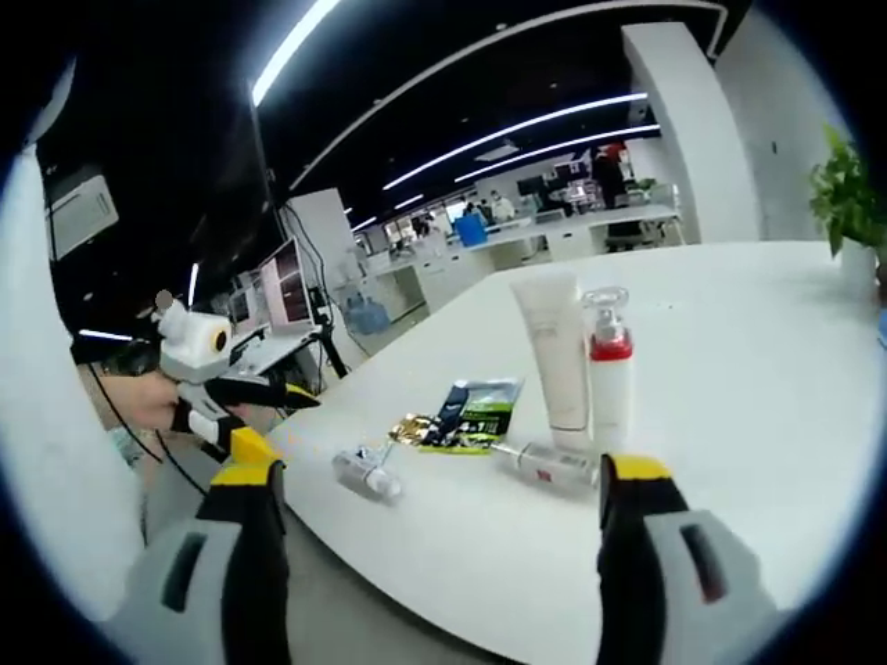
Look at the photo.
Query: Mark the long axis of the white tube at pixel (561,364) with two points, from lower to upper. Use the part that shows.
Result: (572,454) and (542,275)
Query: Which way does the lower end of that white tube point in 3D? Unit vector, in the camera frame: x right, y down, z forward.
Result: (0.31, 0.91, 0.26)
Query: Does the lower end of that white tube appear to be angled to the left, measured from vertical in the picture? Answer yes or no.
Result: no
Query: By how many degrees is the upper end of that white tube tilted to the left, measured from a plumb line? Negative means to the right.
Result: 1
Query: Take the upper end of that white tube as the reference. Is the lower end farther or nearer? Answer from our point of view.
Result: farther
